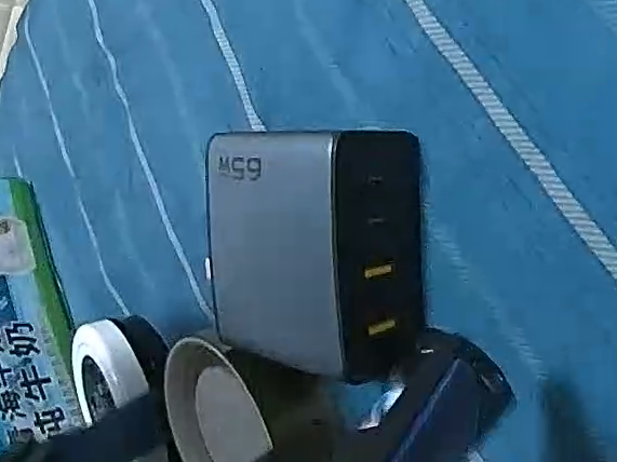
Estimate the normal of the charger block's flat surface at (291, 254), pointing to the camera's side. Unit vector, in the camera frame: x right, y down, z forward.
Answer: [-0.72, 0.09, -0.69]
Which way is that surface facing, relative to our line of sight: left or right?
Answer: left
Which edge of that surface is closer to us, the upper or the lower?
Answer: upper
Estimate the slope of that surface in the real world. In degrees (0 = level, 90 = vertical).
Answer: 1°
